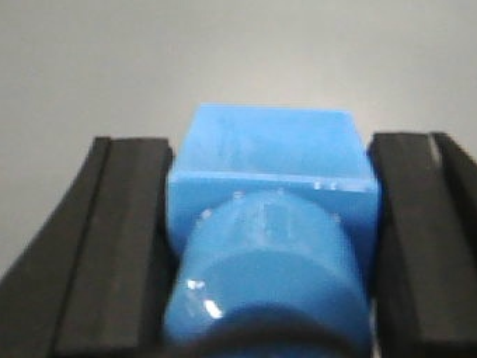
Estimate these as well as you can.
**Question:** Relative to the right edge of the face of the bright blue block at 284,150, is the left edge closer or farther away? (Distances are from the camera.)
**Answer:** closer

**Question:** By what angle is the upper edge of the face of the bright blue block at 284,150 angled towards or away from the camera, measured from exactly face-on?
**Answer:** away by 74 degrees

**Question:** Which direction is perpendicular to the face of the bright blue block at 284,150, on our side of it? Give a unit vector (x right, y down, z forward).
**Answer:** x=0.07, y=-0.95, z=-0.32

